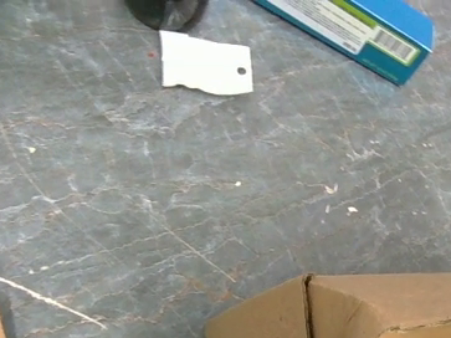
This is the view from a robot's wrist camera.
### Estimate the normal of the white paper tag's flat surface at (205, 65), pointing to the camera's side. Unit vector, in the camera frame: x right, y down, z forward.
(0.16, -0.50, -0.85)

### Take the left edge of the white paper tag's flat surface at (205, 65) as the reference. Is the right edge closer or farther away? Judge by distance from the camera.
farther away

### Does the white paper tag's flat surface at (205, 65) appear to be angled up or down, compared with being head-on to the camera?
up

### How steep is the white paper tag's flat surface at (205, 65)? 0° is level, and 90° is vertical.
5 deg

